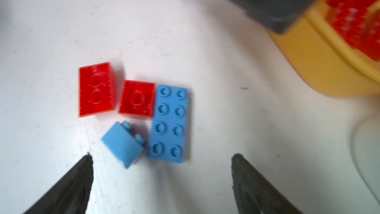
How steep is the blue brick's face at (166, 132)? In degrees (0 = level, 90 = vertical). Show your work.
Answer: Normal (right, down, forward): [0.19, -0.20, -0.96]
Up: [0.16, -0.20, -0.97]
Result: 2°
